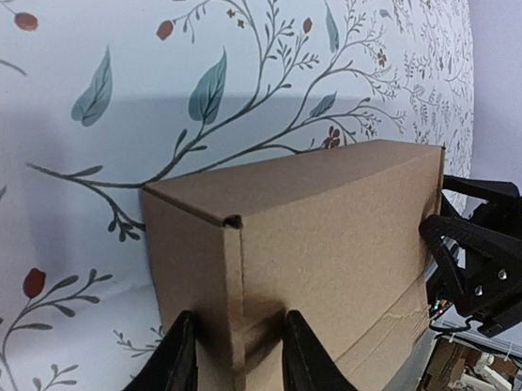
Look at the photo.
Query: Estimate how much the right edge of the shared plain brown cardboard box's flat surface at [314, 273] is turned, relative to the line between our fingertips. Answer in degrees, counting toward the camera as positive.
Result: -40
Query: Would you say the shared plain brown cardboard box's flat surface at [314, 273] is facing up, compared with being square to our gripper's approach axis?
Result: Yes
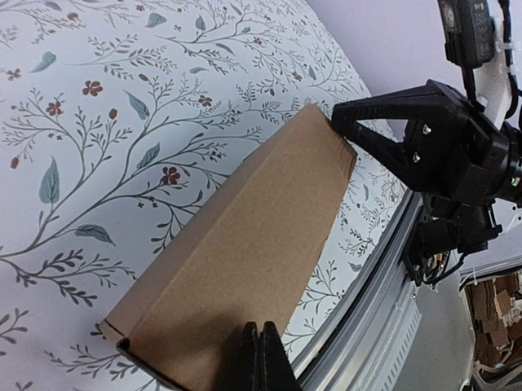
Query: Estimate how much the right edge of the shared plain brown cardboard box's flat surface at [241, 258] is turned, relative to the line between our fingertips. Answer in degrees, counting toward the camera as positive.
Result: -35
